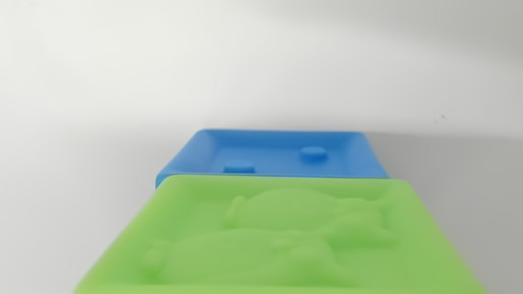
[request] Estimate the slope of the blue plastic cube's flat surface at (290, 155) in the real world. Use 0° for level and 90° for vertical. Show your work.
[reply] Normal (right, down, forward): x=-0.01, y=-0.96, z=-0.27
Up: x=-0.06, y=0.22, z=-0.97
Result: 87°
